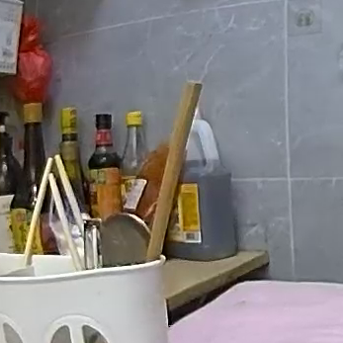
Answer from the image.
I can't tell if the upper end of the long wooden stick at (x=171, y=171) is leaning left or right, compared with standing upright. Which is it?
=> Right.
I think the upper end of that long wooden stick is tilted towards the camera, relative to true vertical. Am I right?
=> Yes.
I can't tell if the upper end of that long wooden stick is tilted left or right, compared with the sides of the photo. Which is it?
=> Right.
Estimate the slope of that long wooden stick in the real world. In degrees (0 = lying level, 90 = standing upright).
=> 67 degrees.
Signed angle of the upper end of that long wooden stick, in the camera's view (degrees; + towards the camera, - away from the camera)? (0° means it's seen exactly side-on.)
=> 19
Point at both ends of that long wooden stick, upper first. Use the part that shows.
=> (x=194, y=80) and (x=153, y=263)
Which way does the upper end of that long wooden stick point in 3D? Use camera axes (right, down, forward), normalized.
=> [0.21, -0.92, -0.32]
